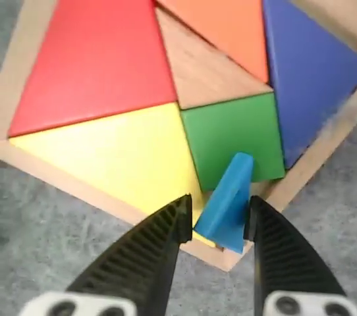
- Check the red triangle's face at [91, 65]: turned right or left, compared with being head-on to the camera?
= Left.
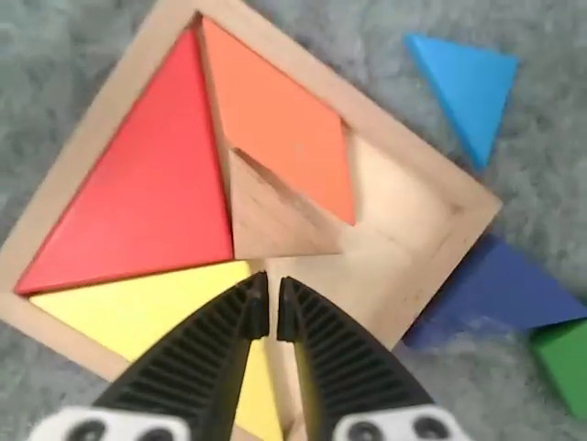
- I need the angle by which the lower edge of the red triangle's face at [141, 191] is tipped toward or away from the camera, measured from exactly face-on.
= 2 deg away from the camera.
